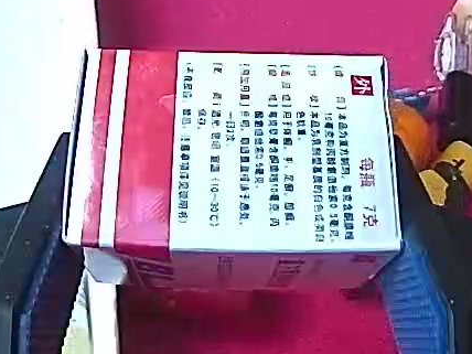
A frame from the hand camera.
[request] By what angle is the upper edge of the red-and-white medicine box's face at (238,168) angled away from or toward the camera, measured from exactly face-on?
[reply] 19° away
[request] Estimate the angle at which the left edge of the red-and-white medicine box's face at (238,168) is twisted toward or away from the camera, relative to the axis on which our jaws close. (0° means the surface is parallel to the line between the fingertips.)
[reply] 3° toward
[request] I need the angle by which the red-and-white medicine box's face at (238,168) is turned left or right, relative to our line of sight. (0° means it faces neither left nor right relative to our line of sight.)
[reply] 5° right
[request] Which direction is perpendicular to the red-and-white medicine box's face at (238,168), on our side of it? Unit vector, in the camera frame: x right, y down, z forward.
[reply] x=0.07, y=-0.32, z=-0.94
